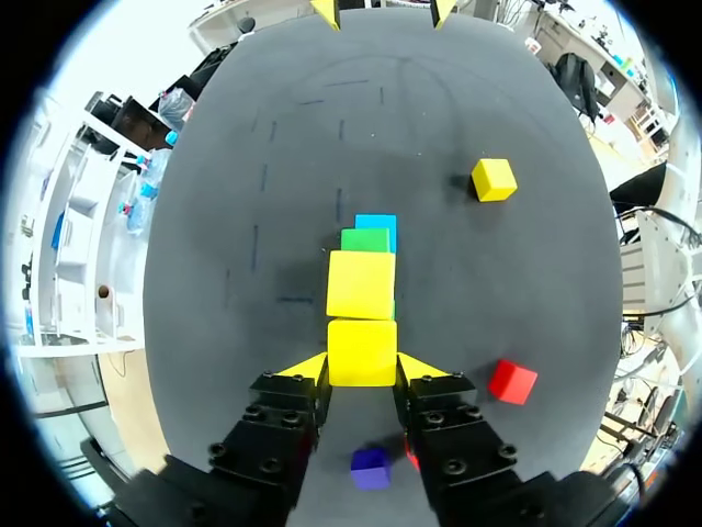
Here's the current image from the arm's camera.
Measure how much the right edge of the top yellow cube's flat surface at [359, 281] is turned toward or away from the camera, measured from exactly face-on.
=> 5 degrees toward
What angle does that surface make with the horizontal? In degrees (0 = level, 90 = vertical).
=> 2 degrees
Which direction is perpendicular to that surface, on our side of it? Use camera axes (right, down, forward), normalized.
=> (-0.12, -0.14, -0.98)
